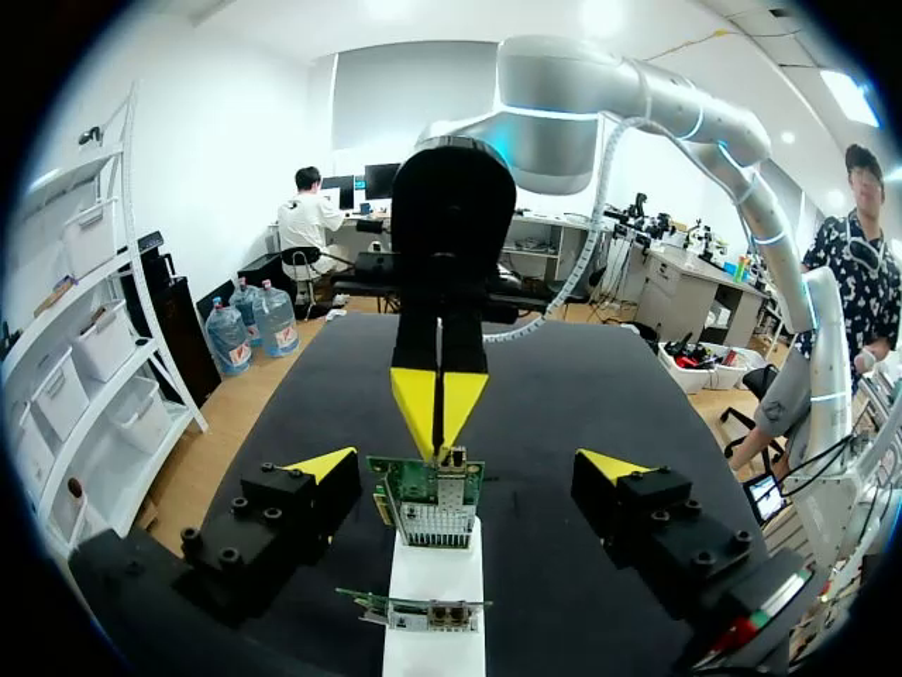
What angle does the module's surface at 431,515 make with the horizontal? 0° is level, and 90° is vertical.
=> 87 deg
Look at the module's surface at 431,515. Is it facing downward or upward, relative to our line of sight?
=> Down
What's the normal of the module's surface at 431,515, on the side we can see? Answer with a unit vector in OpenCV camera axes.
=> (-0.01, 0.48, -0.88)
